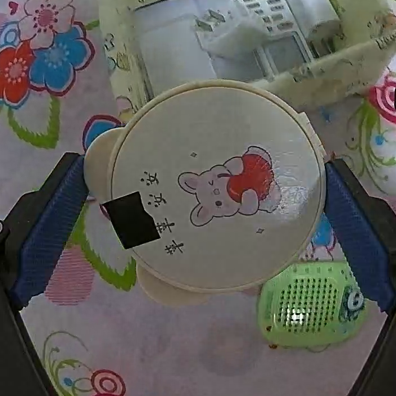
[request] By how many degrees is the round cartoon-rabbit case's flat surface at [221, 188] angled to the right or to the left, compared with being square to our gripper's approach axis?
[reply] to the left by 2°
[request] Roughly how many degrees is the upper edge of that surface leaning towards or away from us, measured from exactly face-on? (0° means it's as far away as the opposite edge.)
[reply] towards us by 5°
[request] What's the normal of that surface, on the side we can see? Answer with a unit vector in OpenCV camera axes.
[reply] x=-0.02, y=0.11, z=-0.99
